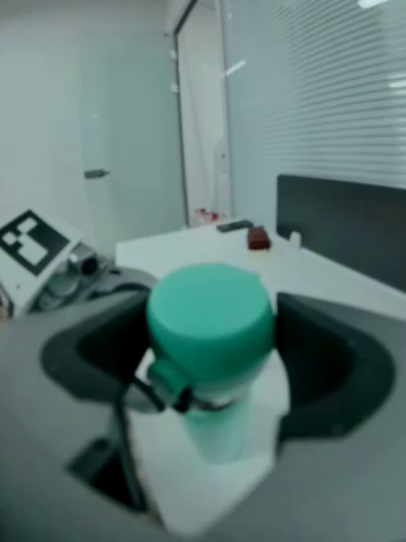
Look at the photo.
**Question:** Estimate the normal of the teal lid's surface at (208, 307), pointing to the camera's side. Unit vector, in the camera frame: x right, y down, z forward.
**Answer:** [-0.03, -0.66, -0.75]

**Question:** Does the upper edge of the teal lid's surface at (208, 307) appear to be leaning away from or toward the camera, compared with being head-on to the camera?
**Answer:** Away from the camera.

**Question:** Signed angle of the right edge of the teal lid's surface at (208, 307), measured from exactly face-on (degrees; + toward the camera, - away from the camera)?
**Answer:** 1

